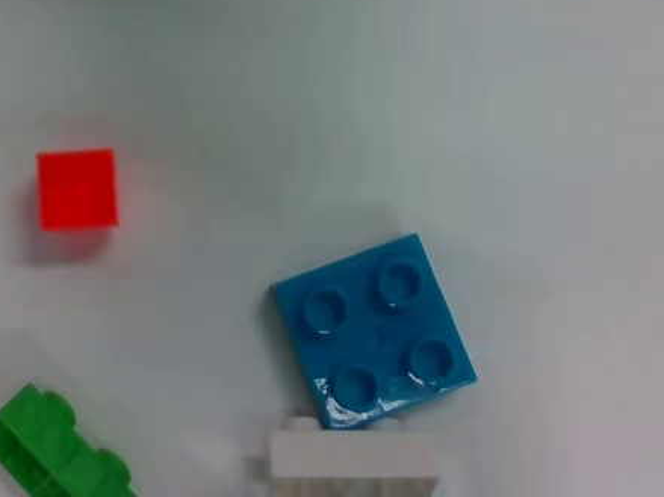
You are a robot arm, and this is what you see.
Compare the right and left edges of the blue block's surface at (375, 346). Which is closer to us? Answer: The left edge
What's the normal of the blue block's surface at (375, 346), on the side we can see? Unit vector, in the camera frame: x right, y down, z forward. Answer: [0.13, -0.07, -0.99]
